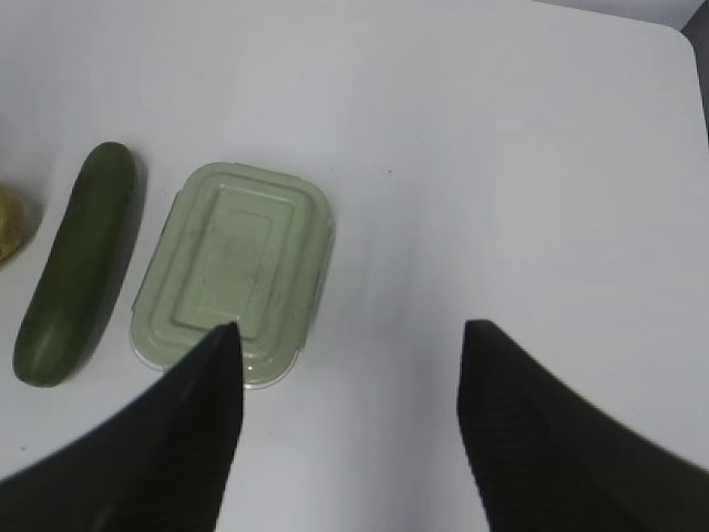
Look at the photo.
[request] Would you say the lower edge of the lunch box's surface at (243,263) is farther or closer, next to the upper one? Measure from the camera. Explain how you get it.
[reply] Normal (right, down, forward): (0.11, -0.34, -0.93)
Result: closer
